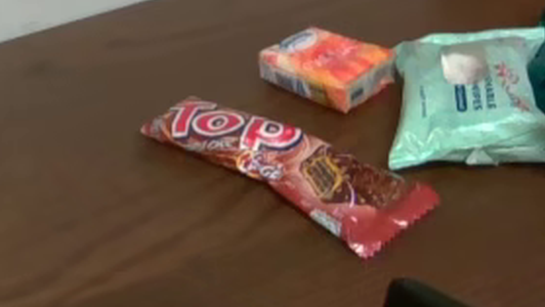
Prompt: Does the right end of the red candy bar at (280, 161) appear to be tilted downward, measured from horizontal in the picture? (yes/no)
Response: Yes

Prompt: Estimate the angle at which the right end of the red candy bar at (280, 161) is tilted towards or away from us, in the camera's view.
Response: 32 deg towards us

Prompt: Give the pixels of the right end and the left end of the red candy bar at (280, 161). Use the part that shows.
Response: (419, 234) and (158, 97)

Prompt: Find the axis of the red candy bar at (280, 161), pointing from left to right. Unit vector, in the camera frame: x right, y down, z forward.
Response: (0.75, 0.41, -0.52)

